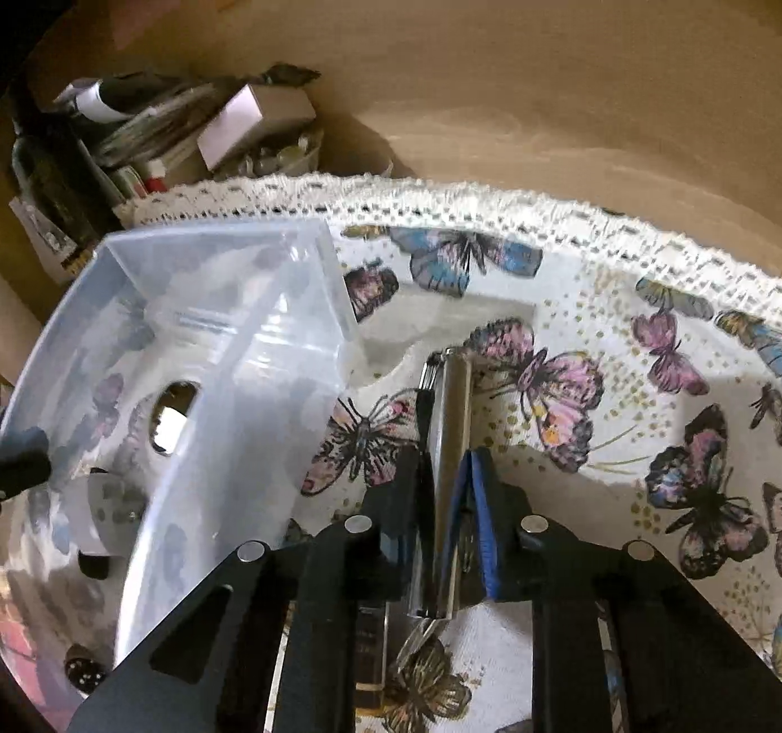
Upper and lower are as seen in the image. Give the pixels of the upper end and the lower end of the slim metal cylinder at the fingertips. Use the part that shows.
(456, 348) and (429, 618)

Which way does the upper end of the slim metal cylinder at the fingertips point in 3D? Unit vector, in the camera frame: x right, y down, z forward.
(0.18, -0.79, 0.58)

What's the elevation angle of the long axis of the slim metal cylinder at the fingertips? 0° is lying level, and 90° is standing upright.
6°

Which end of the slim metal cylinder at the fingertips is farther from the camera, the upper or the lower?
upper

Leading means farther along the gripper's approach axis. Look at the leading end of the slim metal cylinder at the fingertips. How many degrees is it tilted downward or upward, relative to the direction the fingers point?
up by 39°

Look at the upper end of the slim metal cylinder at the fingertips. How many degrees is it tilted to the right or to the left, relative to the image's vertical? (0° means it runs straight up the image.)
right by 6°

